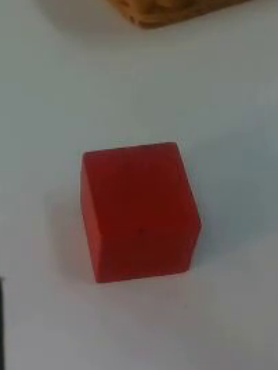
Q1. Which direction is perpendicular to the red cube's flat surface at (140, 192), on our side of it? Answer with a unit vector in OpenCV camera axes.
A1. (0.07, -0.54, -0.84)

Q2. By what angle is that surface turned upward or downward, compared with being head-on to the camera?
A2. 32 deg upward

